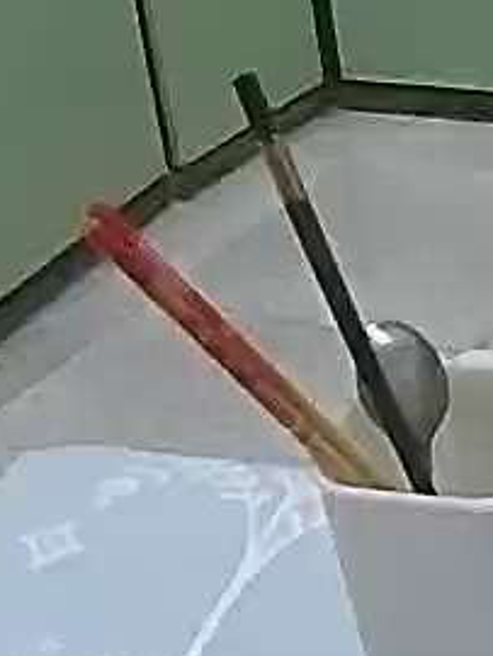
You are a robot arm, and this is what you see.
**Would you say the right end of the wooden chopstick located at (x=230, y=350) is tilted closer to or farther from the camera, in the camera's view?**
farther

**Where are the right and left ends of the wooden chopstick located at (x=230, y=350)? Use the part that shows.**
(x=377, y=489) and (x=85, y=208)

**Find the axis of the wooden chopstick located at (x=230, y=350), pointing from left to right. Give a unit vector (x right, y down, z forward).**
(0.66, 0.64, 0.40)

